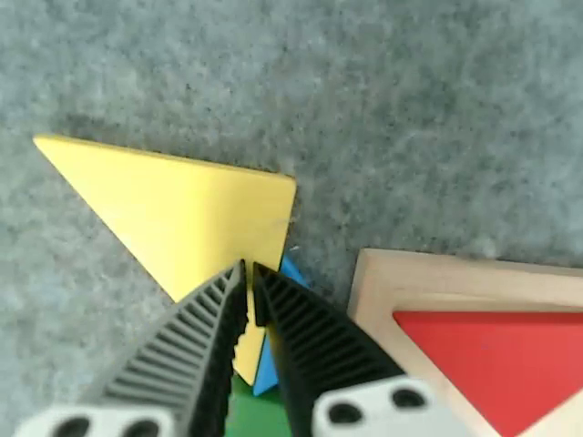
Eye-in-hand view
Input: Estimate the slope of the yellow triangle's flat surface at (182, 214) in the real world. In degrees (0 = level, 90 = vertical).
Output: 5 deg
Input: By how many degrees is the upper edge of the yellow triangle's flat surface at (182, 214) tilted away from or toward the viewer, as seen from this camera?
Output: 18 deg toward
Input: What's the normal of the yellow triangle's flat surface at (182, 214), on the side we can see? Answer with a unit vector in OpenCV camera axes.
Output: [0.12, 0.32, -0.94]
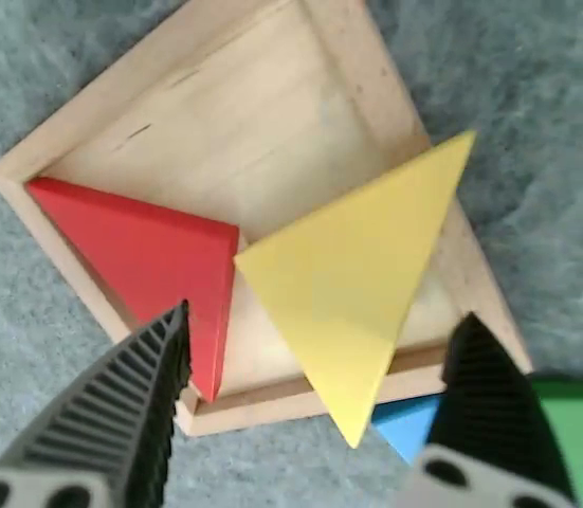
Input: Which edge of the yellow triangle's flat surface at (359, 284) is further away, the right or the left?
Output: left
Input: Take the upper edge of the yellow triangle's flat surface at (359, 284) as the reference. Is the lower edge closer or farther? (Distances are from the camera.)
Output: farther
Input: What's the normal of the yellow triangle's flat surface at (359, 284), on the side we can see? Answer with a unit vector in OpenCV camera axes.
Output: [-0.28, 0.43, -0.86]
